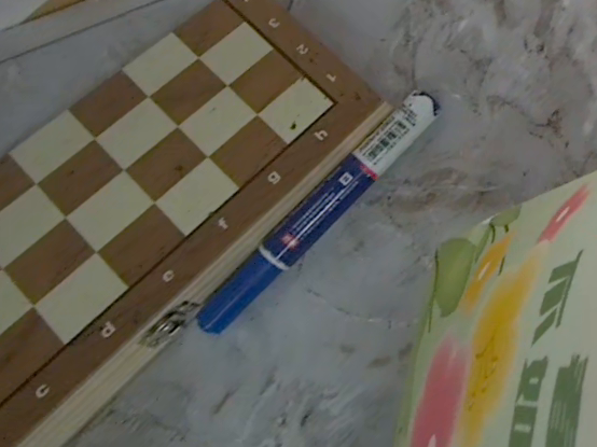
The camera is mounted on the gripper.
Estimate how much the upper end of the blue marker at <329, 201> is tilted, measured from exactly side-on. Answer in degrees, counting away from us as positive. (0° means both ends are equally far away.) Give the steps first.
Ends: upper <433, 98>; lower <202, 329>
Axis, lower to upper (right, down, forward): [0.68, -0.72, -0.14]
Result: -6

